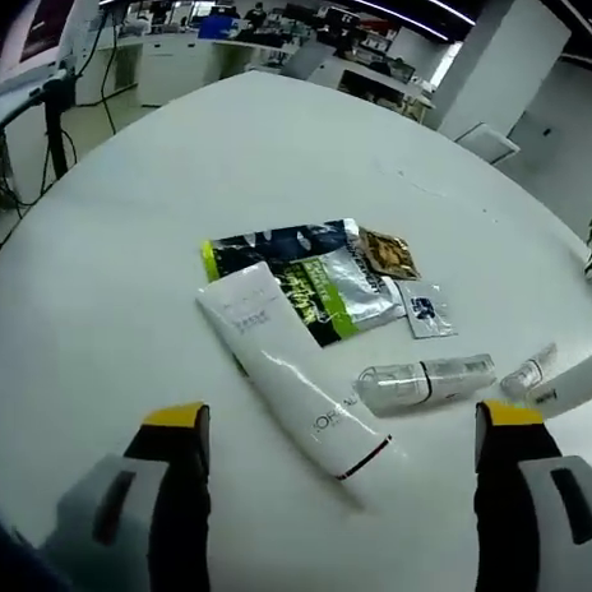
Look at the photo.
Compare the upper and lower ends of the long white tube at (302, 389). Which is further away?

The upper end

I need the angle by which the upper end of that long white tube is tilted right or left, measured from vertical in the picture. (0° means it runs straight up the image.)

36° left

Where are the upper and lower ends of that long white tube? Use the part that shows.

(229, 272) and (389, 495)

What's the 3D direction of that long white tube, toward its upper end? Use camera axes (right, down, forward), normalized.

(-0.52, -0.71, 0.48)

